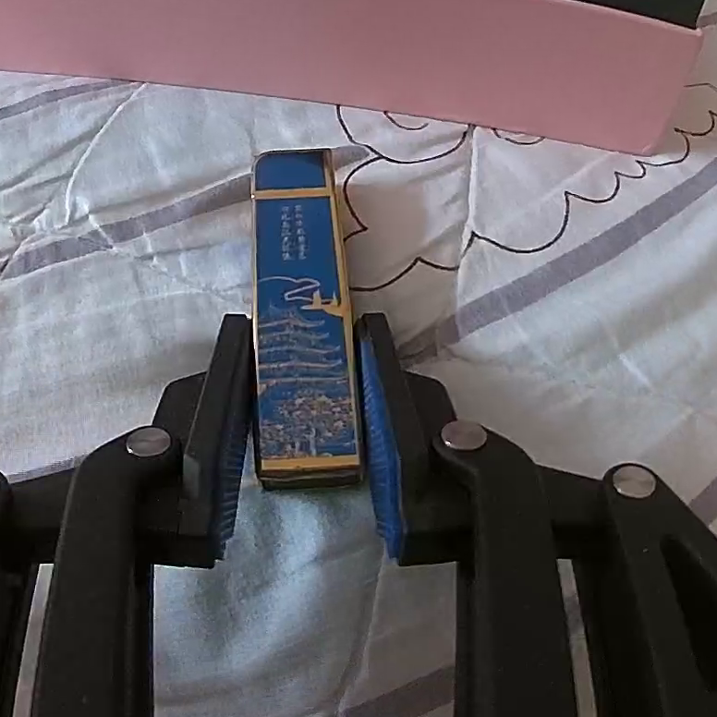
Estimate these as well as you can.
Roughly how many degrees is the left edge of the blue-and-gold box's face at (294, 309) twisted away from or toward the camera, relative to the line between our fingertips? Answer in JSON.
{"direction": "away", "degrees": 3}
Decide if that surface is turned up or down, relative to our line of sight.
up
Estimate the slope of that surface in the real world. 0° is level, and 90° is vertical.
2°
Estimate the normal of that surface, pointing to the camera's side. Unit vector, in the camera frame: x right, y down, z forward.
(0.04, -0.44, -0.90)
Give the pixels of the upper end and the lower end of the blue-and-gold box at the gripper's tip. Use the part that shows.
(295, 151) and (312, 486)
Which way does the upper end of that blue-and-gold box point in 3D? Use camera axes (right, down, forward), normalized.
(-0.10, -0.90, 0.42)
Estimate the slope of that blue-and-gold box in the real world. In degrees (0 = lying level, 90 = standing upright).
2°
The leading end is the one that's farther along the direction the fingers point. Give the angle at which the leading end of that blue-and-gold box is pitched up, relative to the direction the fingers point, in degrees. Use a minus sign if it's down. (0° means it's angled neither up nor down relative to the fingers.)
33
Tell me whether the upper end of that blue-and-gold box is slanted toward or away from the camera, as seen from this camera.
away
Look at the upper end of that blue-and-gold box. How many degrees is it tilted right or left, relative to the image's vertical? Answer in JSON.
{"direction": "left", "degrees": 3}
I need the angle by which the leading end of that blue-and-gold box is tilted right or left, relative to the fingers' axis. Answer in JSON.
{"direction": "left", "degrees": 3}
